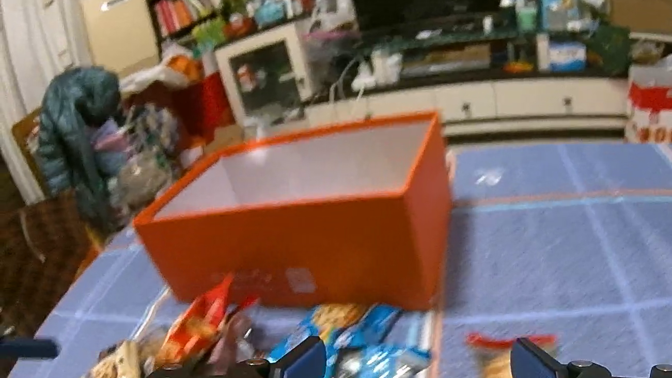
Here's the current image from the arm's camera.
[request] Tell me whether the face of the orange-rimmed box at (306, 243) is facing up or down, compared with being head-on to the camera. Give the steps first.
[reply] Normal (right, down, forward): (-0.33, 0.49, -0.81)
Result: down
